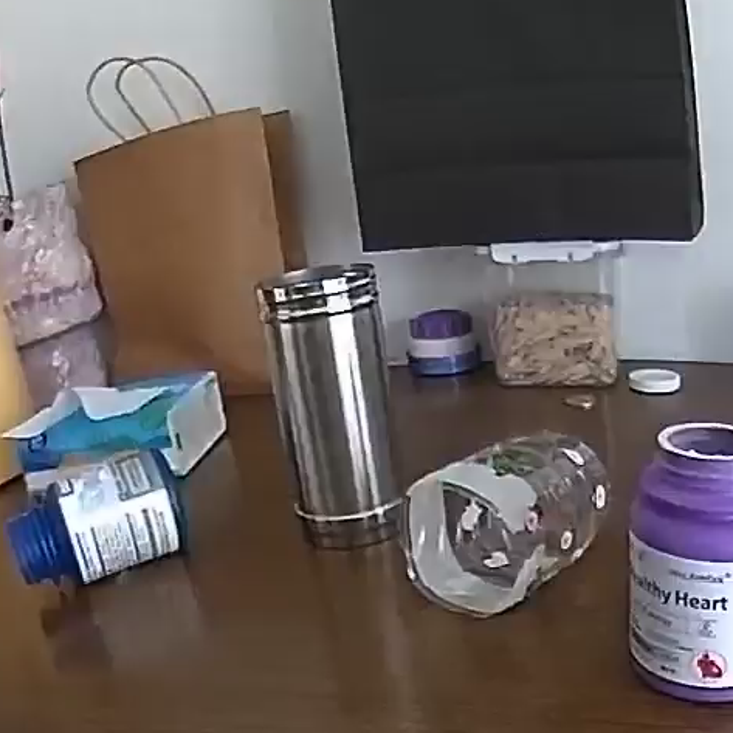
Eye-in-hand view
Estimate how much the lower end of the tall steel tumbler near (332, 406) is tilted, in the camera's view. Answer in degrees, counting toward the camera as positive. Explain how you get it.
Ends: lower (352, 546); upper (313, 267)
Axis, upper to lower (right, down, forward): [0.12, 0.97, 0.19]
Result: -13
